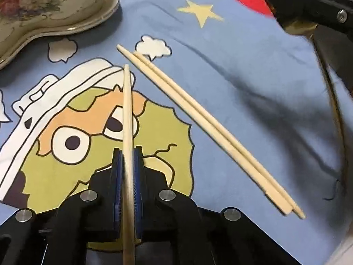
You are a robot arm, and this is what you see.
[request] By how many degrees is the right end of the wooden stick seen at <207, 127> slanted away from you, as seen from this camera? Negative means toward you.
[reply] -7
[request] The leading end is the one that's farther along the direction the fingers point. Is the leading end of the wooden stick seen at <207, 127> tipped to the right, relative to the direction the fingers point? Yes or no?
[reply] no
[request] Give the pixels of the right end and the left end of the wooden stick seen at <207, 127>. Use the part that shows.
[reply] <289, 212> and <117, 45>
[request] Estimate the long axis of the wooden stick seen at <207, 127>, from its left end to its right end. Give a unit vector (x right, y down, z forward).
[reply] x=0.70, y=0.69, z=-0.18
